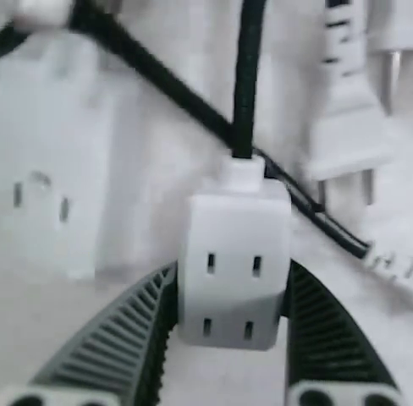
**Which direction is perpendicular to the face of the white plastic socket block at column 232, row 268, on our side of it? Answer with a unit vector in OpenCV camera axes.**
[-0.05, 0.33, -0.94]

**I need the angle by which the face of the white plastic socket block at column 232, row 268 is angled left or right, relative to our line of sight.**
0 deg

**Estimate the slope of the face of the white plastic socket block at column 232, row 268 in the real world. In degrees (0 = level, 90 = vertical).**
10 deg

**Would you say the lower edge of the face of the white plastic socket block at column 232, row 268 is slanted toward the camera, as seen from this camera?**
no

